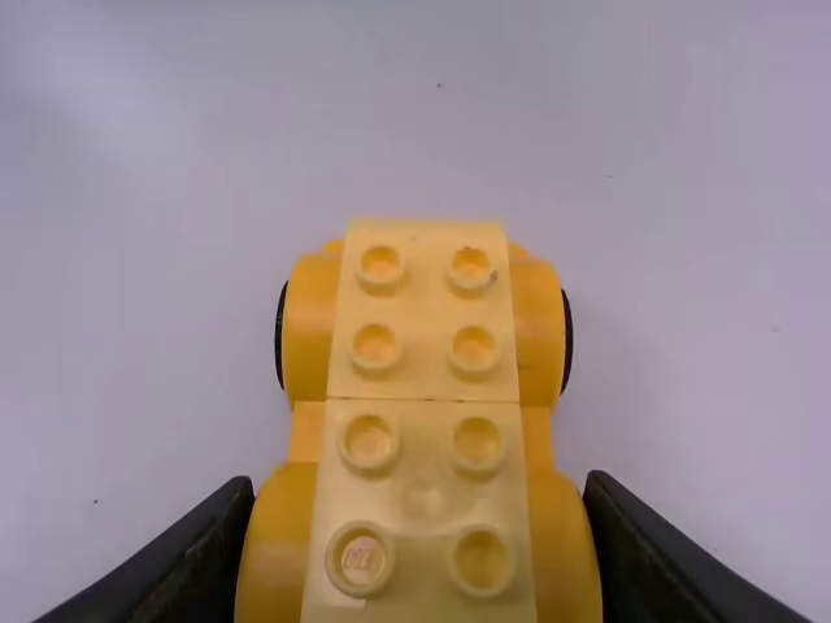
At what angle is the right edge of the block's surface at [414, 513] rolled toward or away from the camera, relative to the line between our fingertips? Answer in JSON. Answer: {"direction": "toward", "degrees": 1}
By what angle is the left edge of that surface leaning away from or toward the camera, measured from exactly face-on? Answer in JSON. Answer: {"direction": "away", "degrees": 3}
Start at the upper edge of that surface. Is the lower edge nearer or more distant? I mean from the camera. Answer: Nearer
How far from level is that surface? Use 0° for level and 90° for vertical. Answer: 3°
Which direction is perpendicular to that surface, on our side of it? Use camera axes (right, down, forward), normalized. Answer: [-0.04, -0.52, -0.86]
